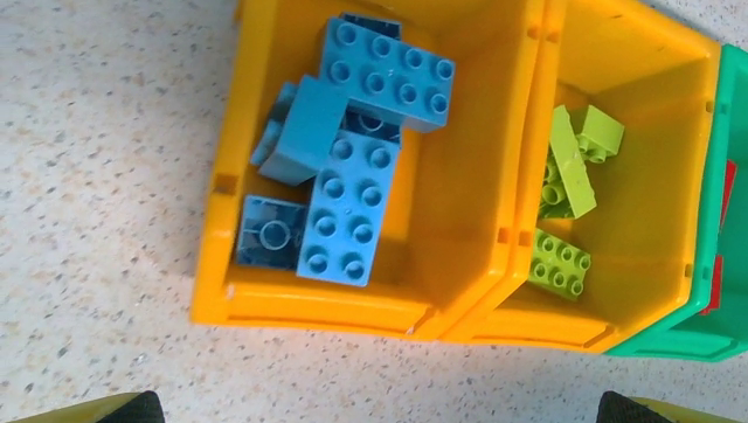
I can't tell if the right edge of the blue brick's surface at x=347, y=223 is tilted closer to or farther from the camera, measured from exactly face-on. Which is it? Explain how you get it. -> Normal (right, down, forward): x=0.23, y=0.10, z=-0.97
Result: Farther from the camera
